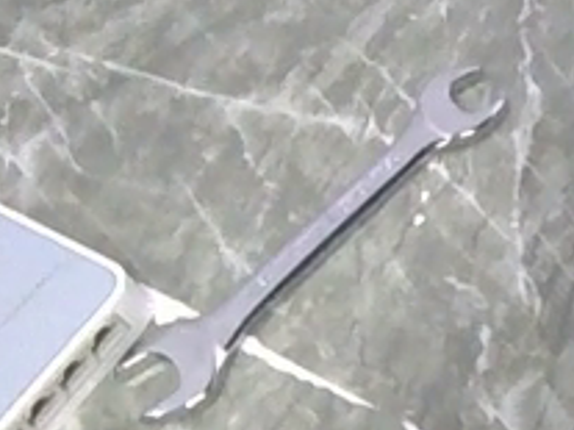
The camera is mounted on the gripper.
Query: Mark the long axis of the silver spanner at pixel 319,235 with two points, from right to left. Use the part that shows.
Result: 488,78 and 133,409
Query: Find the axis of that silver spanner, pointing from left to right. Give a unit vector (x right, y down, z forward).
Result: (0.70, -0.70, 0.17)
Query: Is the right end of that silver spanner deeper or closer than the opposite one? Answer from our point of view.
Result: deeper
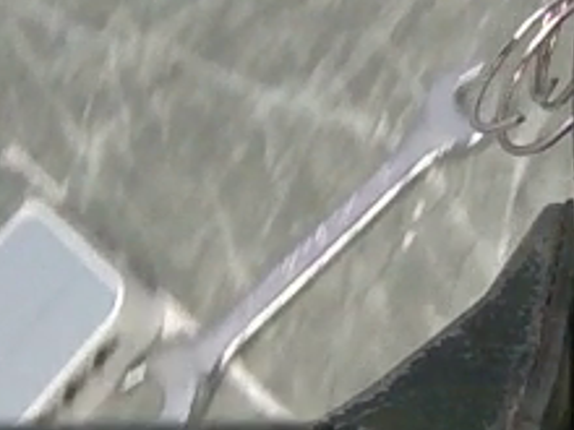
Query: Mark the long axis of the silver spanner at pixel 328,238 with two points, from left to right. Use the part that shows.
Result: 150,409 and 489,85
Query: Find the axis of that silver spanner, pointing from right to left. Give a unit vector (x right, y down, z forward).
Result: (-0.71, 0.70, 0.13)
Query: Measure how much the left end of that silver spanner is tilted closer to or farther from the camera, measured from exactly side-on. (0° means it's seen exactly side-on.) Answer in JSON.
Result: {"direction": "farther", "degrees": 7}
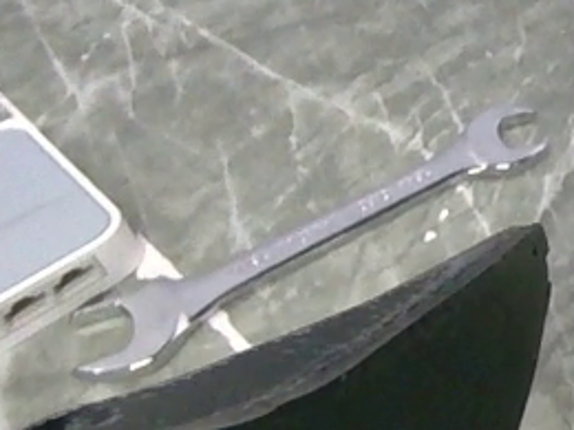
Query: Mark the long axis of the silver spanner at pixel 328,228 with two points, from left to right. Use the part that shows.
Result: 69,362 and 538,120
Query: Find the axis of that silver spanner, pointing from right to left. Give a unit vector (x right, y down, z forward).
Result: (-0.87, 0.48, -0.11)
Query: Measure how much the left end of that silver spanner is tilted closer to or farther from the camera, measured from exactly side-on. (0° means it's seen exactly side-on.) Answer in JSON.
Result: {"direction": "closer", "degrees": 8}
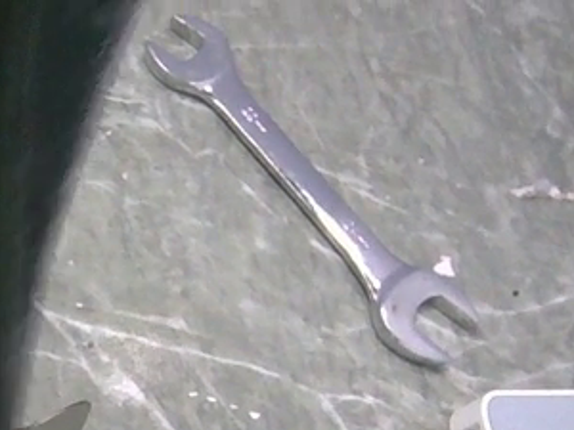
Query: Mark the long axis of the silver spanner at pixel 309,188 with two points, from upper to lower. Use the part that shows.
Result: 166,24 and 454,358
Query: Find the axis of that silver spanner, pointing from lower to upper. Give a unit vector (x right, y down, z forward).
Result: (-0.62, -0.76, 0.21)
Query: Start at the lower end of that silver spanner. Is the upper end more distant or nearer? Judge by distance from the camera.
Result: more distant
